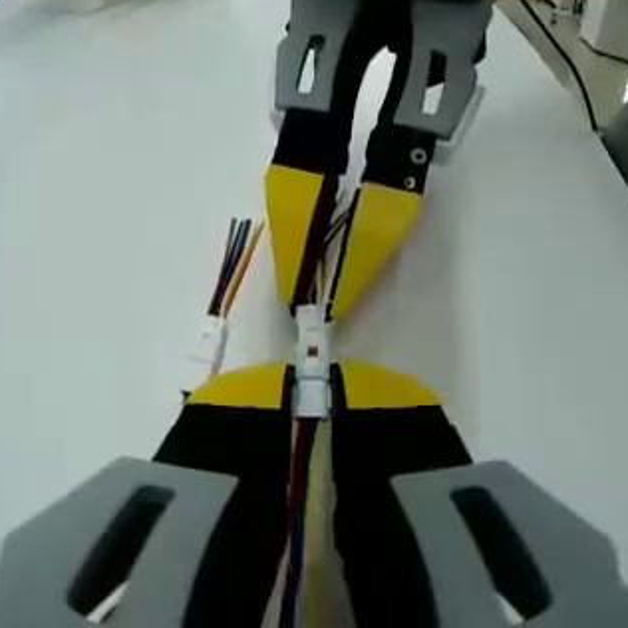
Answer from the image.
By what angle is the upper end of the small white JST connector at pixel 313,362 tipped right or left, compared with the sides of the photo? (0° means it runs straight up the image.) 1° right.
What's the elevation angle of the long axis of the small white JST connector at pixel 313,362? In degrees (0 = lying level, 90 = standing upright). 6°.
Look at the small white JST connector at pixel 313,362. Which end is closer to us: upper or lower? Lower.
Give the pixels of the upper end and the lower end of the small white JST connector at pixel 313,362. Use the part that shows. 313,305 and 312,418
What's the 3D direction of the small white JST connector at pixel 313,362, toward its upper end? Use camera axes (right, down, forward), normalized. x=0.01, y=-0.78, z=0.63
